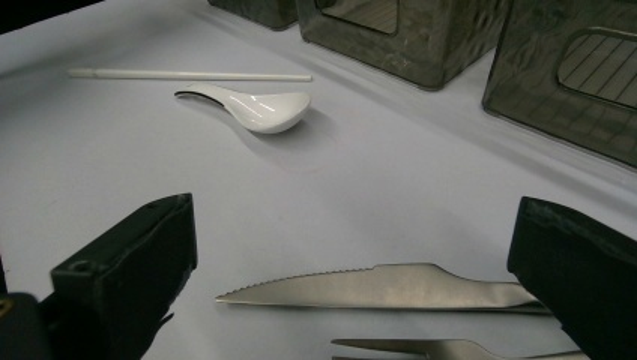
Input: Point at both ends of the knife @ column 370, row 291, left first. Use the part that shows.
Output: column 217, row 291 and column 544, row 289
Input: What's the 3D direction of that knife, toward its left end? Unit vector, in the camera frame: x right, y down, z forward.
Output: [-0.99, 0.05, 0.15]
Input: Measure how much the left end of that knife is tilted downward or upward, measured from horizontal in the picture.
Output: 0°
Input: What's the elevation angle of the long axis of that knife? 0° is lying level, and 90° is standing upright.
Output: 1°
